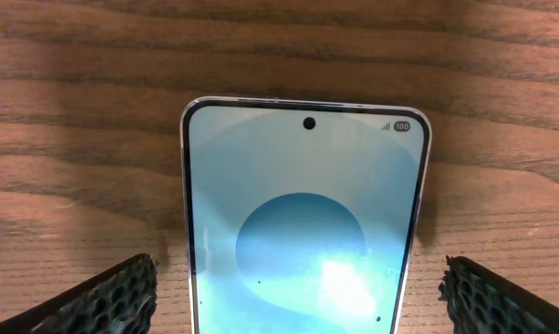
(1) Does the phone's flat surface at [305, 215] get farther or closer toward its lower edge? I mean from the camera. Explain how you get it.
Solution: Normal (right, down, forward): (-0.02, 0.26, -0.96)
Result: farther
